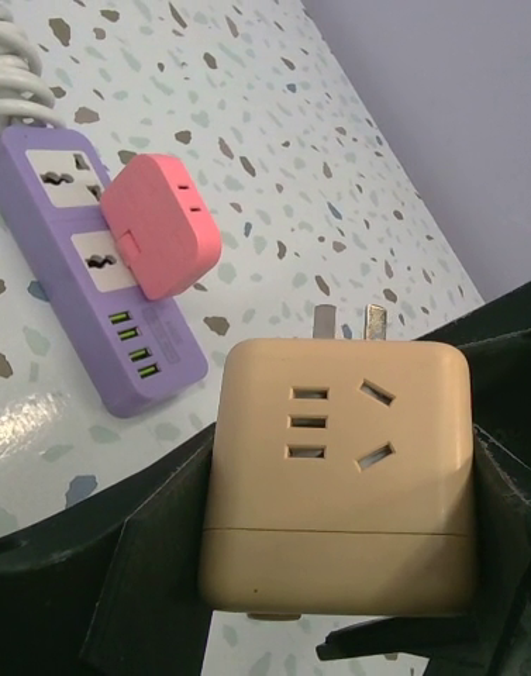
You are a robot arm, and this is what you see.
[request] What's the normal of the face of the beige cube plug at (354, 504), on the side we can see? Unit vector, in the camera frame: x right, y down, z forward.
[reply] (-0.17, -0.41, -0.89)
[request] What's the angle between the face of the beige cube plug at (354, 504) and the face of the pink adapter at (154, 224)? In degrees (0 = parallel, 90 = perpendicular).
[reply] 47 degrees
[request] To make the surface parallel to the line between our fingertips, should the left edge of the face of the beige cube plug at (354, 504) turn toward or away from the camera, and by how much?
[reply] turn it toward the camera by 1 degree
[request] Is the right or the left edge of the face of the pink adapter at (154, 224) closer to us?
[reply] the right edge
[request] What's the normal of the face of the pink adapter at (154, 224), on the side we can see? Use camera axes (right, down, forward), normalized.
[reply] (-0.63, 0.23, -0.74)
